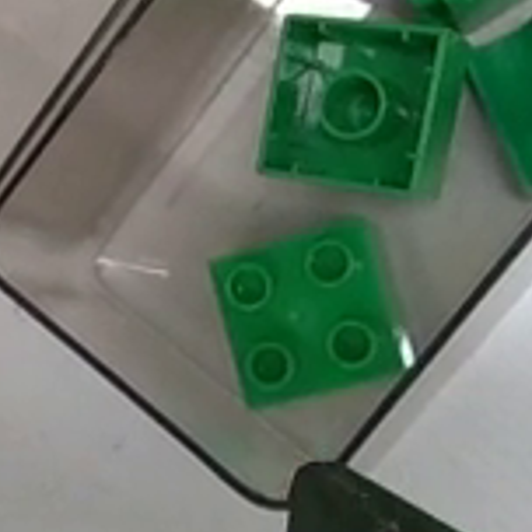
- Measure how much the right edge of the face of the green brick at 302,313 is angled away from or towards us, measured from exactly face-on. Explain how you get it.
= Normal (right, down, forward): x=-0.12, y=-0.10, z=-0.99
Result: 6° towards
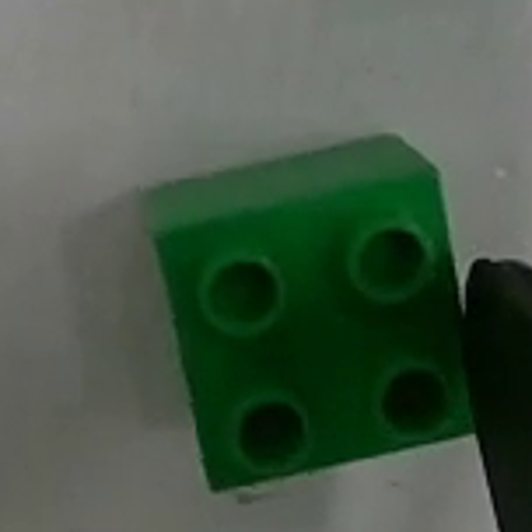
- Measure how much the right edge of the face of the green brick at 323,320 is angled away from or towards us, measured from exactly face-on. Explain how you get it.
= Normal (right, down, forward): x=0.08, y=0.25, z=-0.97
Result: 7° away
